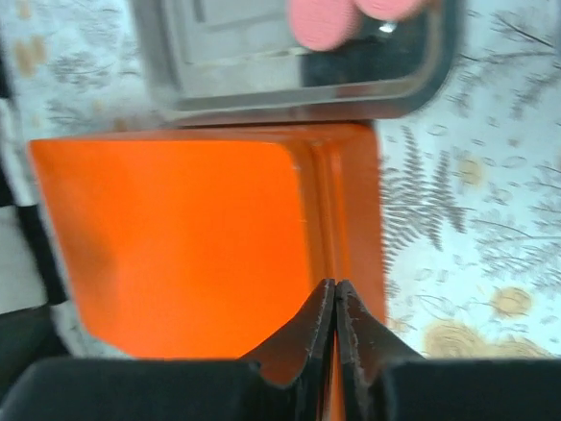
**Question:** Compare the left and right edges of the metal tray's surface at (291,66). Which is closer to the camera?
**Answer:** Right

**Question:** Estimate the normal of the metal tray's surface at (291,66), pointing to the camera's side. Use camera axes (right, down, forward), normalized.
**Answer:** [-0.63, 0.25, -0.73]

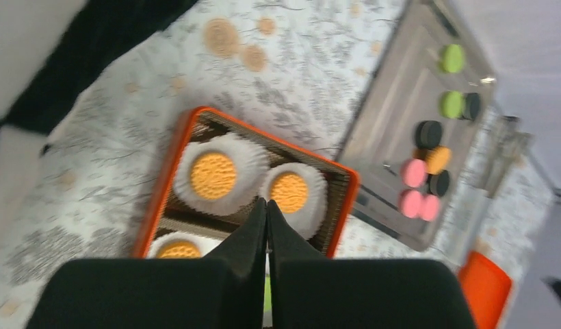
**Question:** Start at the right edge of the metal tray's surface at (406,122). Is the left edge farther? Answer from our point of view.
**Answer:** No

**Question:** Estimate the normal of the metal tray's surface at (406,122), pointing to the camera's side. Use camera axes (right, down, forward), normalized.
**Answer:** [0.47, 0.12, -0.87]

